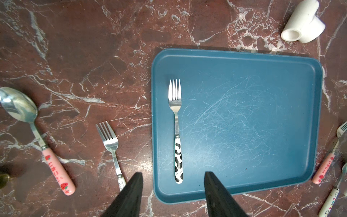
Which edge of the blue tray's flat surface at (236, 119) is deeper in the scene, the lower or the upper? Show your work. Normal (right, down, forward): (0.18, 0.08, -0.98)
Result: The lower edge.
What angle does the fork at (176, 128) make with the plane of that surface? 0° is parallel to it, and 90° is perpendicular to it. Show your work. Ends: upper (174, 79); lower (179, 183)
Axis, lower to upper (right, down, forward): (-0.05, -1.00, -0.01)
Other normal: (0.18, 0.08, -0.98)
Result: 5 degrees.
